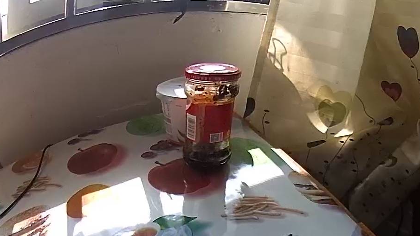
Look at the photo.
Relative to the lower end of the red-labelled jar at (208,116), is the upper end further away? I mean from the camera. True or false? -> false
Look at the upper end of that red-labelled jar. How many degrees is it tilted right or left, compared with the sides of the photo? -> right by 4 degrees
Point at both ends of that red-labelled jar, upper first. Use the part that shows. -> (212,63) and (205,169)
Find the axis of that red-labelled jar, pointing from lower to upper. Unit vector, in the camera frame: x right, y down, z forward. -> [0.04, -0.93, -0.37]
